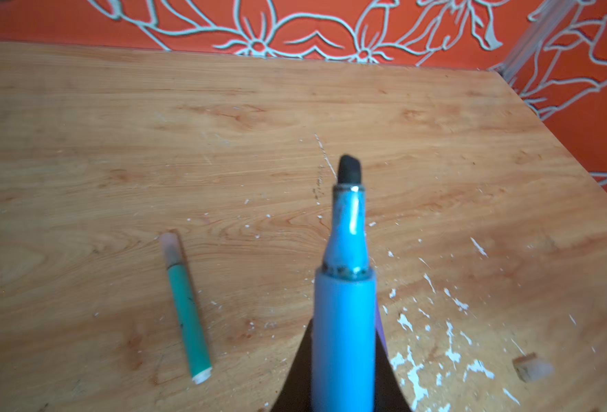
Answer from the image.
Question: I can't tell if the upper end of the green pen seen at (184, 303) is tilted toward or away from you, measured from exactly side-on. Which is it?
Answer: away

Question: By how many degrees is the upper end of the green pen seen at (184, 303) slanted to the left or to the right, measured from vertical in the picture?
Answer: left by 13 degrees

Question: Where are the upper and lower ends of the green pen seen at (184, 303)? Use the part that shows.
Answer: (168, 232) and (203, 381)

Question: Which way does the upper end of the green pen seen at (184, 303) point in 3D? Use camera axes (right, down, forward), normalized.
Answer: x=-0.43, y=-0.79, z=0.43

